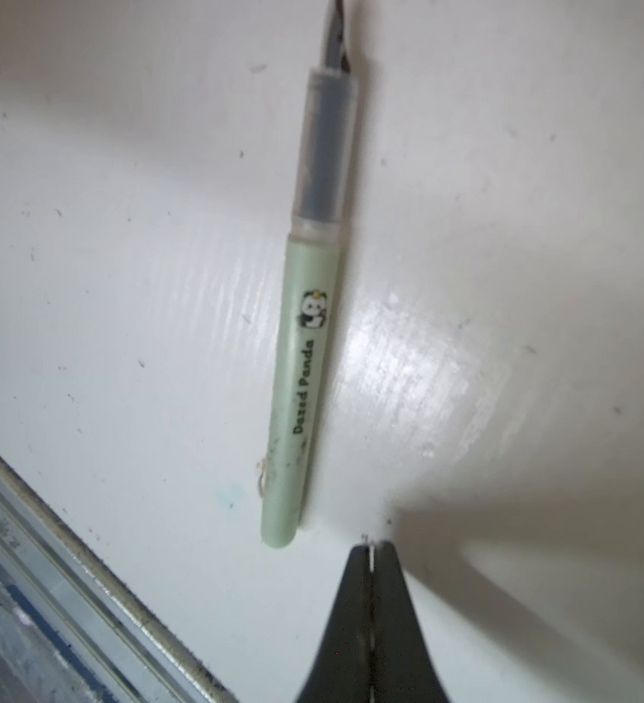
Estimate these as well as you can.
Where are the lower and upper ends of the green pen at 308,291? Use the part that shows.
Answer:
277,547 and 344,1
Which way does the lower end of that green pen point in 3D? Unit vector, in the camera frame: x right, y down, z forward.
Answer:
(-0.14, 0.92, 0.36)
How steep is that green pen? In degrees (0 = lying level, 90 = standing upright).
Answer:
0 deg
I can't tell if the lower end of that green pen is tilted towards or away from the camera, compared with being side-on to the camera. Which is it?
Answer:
Away
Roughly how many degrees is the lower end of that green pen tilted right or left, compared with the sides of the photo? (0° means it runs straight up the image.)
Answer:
7 deg left
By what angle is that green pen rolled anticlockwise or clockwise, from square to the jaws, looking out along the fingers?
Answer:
10 deg clockwise
